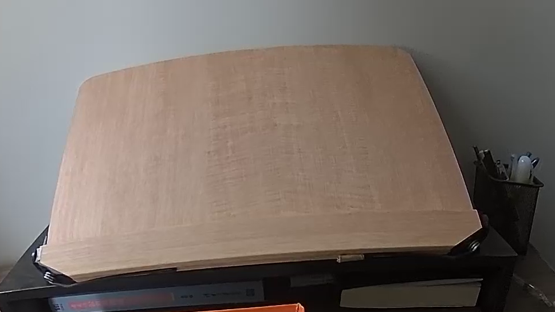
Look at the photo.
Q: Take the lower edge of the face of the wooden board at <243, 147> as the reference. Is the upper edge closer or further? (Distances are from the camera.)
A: further
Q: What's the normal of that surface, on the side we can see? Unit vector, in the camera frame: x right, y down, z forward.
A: x=-0.03, y=-0.62, z=-0.78
